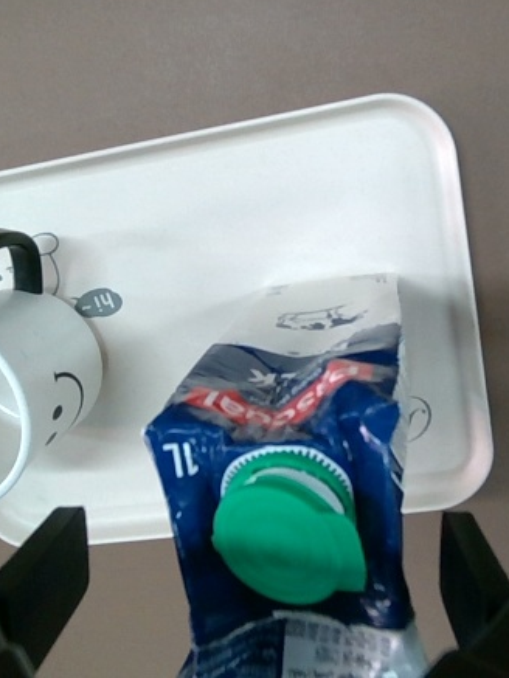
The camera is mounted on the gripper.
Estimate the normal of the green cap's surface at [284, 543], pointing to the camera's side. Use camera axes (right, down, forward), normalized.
x=-0.27, y=0.27, z=-0.92
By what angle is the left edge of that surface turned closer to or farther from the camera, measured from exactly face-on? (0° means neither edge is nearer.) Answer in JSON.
{"direction": "farther", "degrees": 15}
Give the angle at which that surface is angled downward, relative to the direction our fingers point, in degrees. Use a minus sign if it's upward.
6
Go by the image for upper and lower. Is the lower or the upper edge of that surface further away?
lower
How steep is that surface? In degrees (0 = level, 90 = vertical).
4°
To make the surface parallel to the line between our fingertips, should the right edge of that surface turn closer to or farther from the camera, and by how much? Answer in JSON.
{"turn": "farther", "degrees": 11}
